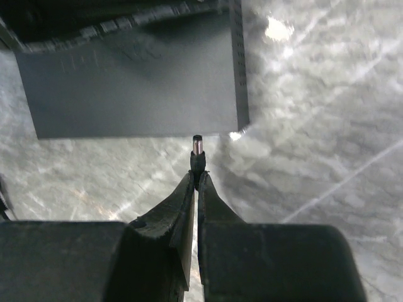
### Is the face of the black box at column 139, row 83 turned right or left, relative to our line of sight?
Left.

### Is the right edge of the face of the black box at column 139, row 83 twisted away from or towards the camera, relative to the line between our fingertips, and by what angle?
21 degrees towards.

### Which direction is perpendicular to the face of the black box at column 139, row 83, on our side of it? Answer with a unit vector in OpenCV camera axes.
(-0.38, 0.29, -0.88)

